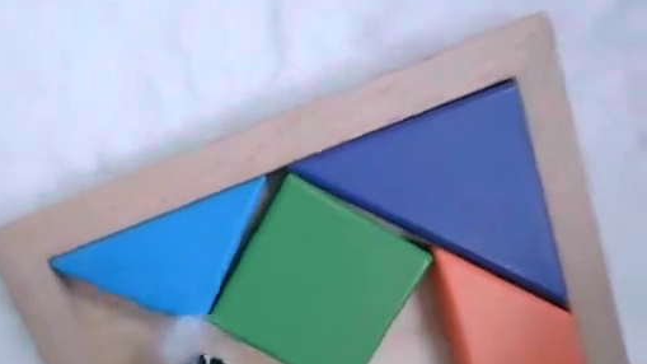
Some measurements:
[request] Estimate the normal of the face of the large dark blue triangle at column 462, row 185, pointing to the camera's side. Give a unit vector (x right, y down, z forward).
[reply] x=0.16, y=0.02, z=-0.99
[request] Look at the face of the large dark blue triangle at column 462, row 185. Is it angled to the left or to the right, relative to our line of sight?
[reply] Right
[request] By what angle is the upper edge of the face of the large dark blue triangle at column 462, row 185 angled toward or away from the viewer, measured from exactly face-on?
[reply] Toward by 2°
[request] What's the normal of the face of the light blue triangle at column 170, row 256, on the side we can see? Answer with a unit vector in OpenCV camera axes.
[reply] x=0.15, y=-0.01, z=-0.99
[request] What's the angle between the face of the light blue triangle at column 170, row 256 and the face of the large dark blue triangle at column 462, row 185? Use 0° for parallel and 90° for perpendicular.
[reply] 2°
